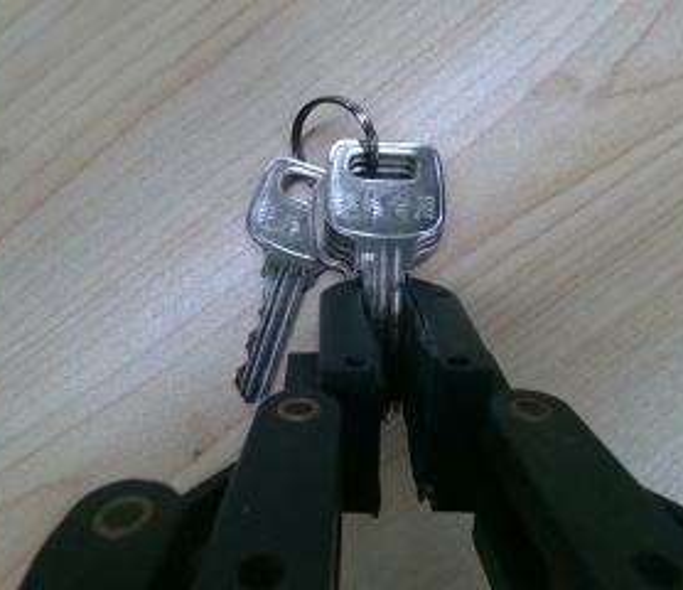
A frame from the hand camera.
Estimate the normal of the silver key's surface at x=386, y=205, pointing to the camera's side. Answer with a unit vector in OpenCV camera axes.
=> (0.00, -0.13, -0.99)
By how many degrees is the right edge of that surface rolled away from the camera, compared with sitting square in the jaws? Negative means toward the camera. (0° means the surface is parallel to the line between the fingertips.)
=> -1
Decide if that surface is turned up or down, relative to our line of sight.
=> Up
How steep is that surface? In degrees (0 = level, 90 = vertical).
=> 7 deg
